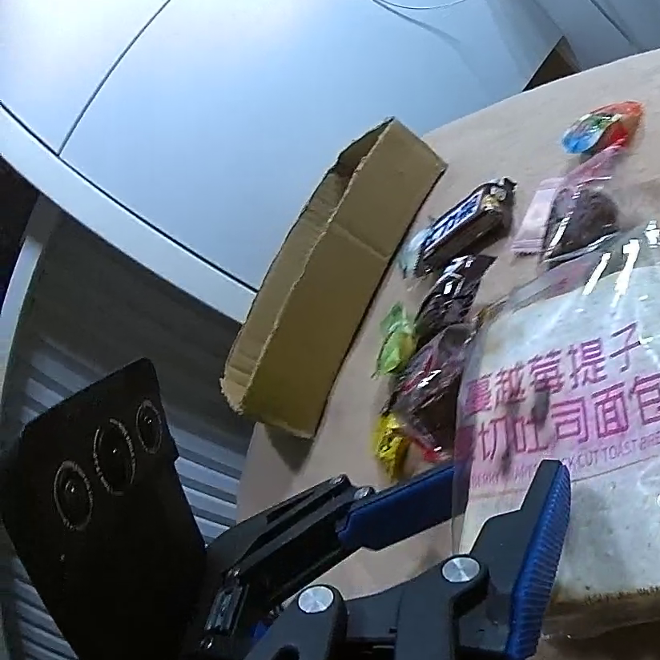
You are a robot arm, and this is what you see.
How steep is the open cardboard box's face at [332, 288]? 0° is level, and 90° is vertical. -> 87°.
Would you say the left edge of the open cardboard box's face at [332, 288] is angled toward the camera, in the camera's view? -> Yes.
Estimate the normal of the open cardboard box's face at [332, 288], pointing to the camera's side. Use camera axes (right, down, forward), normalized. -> [0.36, 0.10, -0.93]
